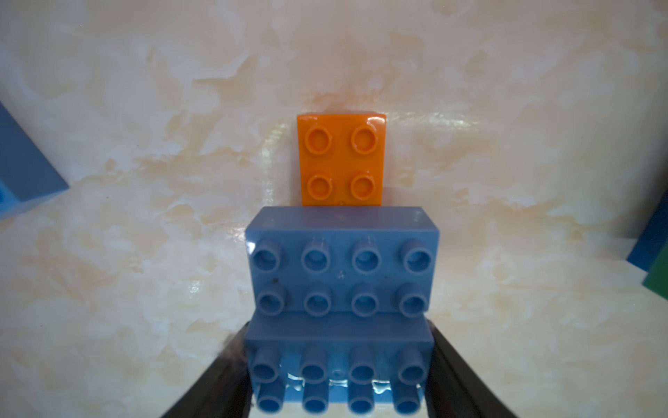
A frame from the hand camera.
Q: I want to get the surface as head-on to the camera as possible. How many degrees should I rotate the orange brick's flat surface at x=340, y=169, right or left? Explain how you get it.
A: Normal (right, down, forward): [0.01, 0.34, -0.94]
Result: Turn it left by 2 degrees
